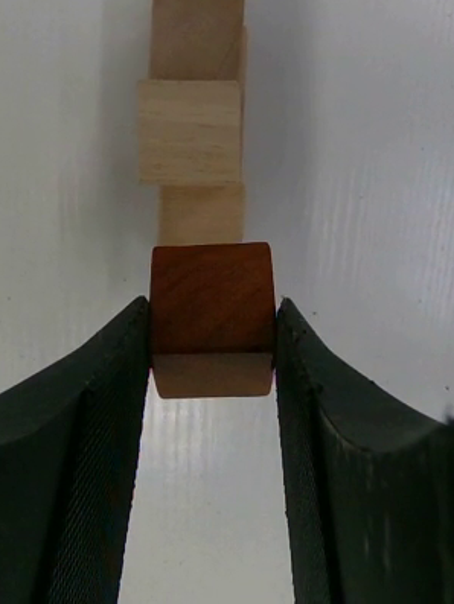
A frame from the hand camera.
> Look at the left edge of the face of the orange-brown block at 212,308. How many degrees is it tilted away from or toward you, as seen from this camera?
Away by 1°.
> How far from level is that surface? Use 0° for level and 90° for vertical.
32°.
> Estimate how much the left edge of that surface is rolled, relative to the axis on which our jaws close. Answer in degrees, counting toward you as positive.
1
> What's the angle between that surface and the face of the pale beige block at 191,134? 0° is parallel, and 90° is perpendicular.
32°.
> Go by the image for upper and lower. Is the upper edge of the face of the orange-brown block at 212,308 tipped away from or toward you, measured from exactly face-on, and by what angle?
Away by 17°.
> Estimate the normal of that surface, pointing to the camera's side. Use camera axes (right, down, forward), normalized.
[0.00, -0.31, -0.95]
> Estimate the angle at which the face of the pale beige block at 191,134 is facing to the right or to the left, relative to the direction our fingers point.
Right by 6°.
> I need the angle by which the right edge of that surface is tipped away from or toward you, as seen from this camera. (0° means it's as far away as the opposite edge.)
0°.
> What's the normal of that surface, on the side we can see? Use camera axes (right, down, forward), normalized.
[0.05, 0.25, -0.97]
